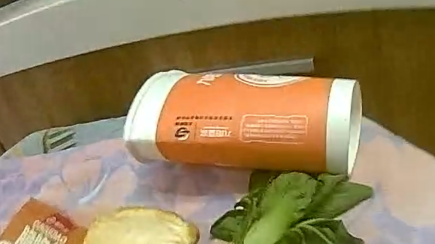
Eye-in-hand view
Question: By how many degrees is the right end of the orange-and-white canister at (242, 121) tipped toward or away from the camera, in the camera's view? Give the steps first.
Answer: Ends: right (360, 134); left (125, 112)
Axis, left to right (right, down, forward): (0.94, 0.09, -0.32)
Result: 17 degrees toward the camera

